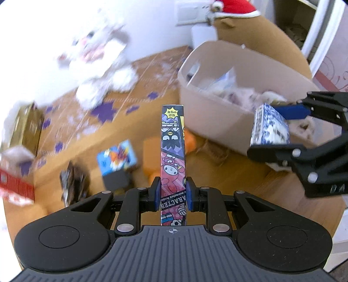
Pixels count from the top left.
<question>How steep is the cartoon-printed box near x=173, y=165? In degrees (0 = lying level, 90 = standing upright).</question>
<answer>13 degrees.</answer>
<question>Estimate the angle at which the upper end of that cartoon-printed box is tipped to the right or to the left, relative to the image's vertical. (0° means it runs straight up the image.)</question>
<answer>Left by 1 degree.</answer>
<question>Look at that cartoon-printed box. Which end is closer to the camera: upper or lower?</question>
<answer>Lower.</answer>
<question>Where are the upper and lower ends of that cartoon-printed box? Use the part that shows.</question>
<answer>x=172, y=104 and x=173, y=225</answer>
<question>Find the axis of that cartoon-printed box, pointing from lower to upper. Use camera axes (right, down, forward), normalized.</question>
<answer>[-0.02, -0.95, 0.31]</answer>
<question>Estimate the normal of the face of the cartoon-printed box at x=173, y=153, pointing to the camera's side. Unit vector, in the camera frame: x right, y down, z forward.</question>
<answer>[0.03, -0.33, -0.94]</answer>
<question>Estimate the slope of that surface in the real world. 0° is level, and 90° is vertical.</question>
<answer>11 degrees.</answer>
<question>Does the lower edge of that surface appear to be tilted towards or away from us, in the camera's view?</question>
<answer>Towards.</answer>
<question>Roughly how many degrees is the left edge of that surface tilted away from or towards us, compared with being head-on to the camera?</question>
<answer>Towards by 1 degree.</answer>
